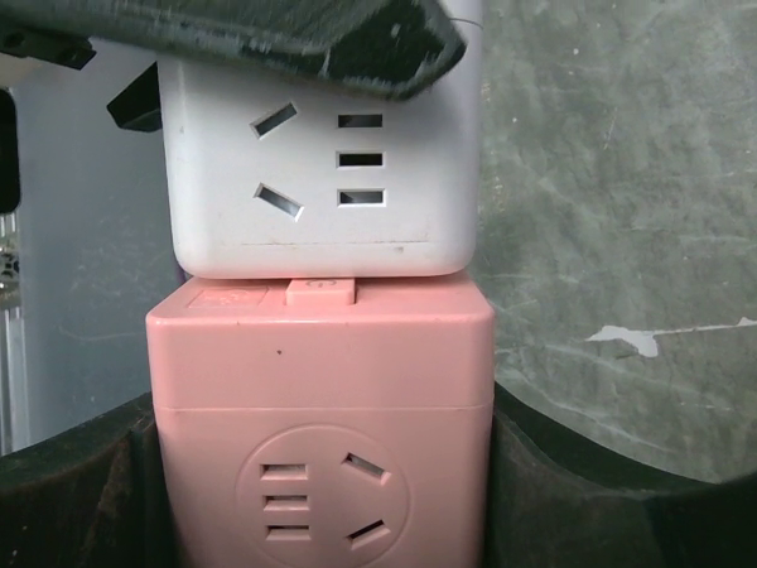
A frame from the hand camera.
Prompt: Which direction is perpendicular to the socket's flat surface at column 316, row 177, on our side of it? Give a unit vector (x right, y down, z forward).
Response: x=0.04, y=0.16, z=-0.99

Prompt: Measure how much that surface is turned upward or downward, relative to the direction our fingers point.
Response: 39 degrees upward

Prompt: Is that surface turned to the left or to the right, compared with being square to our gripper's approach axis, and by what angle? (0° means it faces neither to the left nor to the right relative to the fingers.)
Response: 1 degree to the right

